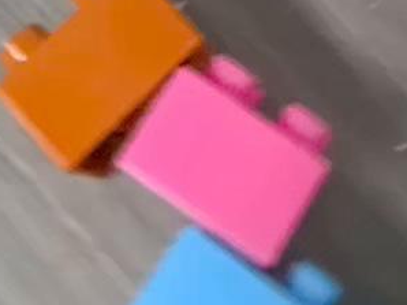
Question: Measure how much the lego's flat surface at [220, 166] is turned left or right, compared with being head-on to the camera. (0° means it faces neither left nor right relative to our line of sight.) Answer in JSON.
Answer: {"direction": "left", "degrees": 7}

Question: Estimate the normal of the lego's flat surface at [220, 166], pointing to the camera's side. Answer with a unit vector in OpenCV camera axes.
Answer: x=-0.13, y=-0.08, z=-0.99

